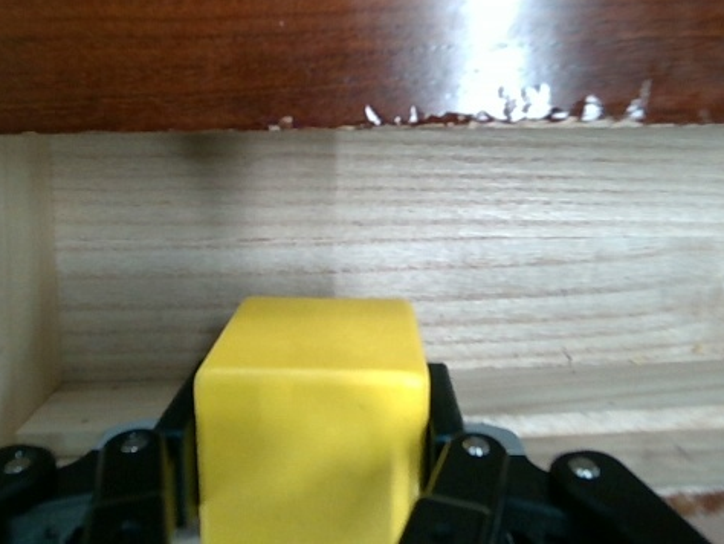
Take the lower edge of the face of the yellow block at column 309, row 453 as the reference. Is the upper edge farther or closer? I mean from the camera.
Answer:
Closer.
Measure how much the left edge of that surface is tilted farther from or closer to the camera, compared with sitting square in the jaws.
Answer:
0 degrees.
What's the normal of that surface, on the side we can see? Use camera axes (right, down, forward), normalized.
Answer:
(0.01, 0.25, -0.97)
